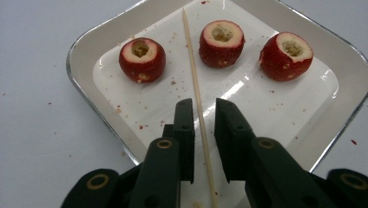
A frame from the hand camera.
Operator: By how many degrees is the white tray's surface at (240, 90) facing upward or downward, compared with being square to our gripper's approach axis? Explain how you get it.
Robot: Normal (right, down, forward): x=0.02, y=-0.43, z=-0.90
Fingers: x=0.00, y=-0.30, z=0.95
Result: upward by 43 degrees
